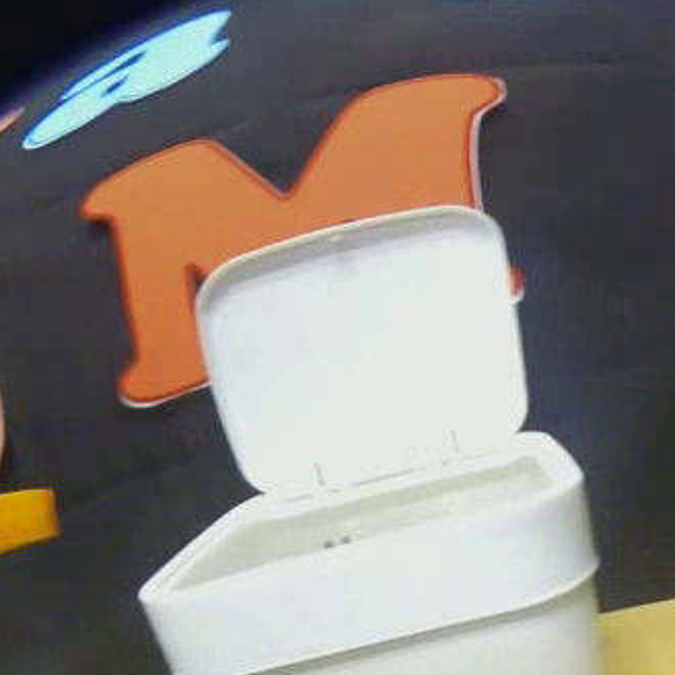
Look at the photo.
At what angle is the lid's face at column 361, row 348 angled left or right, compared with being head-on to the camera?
Left by 6 degrees.

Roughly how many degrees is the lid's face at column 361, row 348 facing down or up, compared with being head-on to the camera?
0 degrees.

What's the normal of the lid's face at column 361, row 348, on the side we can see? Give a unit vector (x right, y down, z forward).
(-0.14, -0.02, -0.99)

